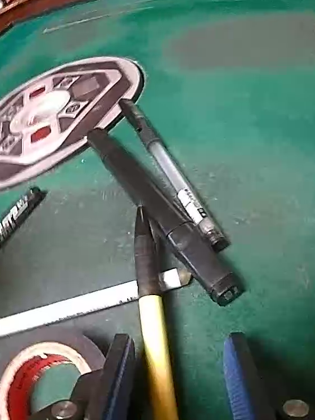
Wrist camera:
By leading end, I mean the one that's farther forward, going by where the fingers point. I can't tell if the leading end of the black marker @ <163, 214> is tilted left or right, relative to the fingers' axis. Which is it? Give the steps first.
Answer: Ends: upper <92, 129>; lower <234, 299>
Axis, lower to upper (right, down, forward): [-0.47, -0.57, 0.67]
Fingers: [0.06, -0.13, 0.99]
Result: Left
